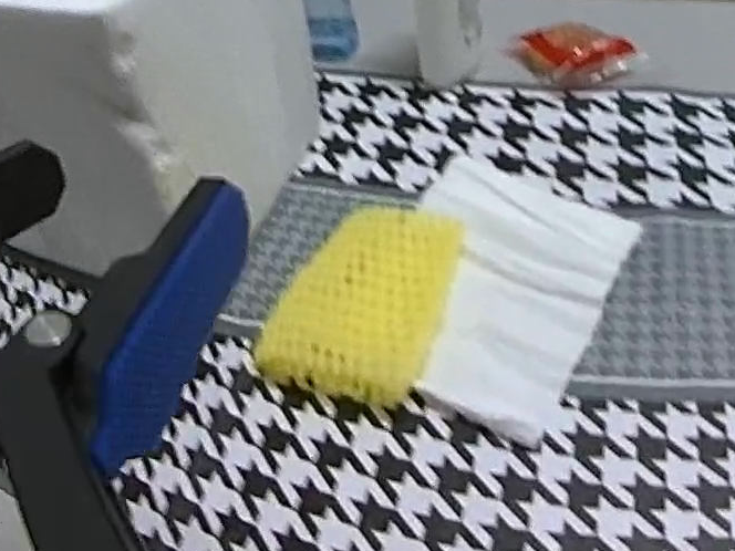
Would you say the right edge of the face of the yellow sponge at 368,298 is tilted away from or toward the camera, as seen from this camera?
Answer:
Toward.
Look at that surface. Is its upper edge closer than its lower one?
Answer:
No.
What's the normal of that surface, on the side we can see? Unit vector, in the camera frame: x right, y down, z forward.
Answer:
(-0.13, -0.70, -0.70)
